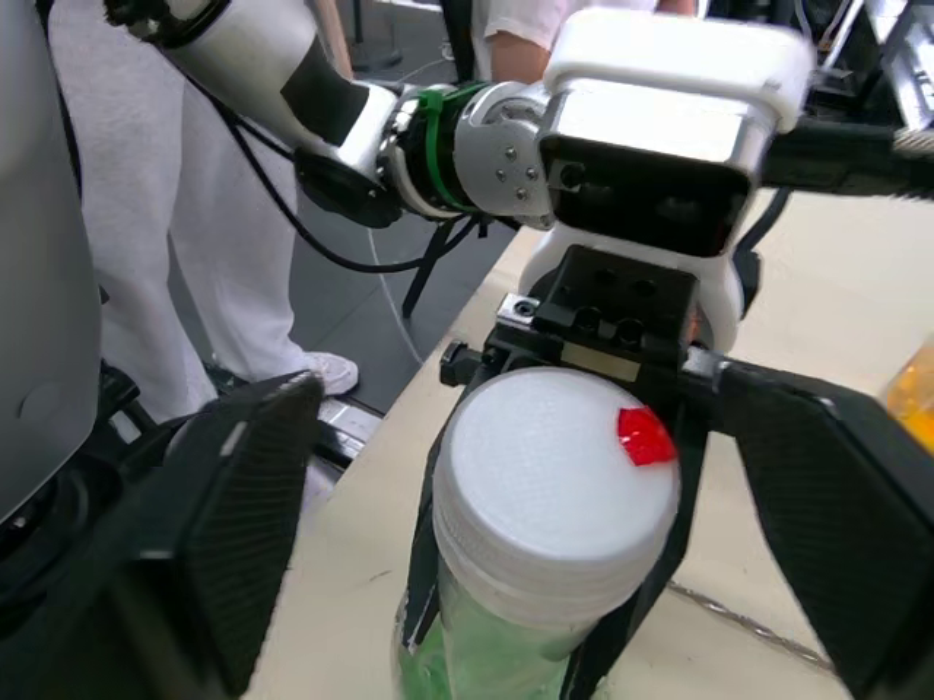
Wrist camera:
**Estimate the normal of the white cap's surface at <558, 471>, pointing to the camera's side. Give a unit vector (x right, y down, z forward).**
x=0.08, y=-0.66, z=-0.74

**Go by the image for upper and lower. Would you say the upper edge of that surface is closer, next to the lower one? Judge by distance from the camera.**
no

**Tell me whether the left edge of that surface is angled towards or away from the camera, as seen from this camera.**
towards the camera

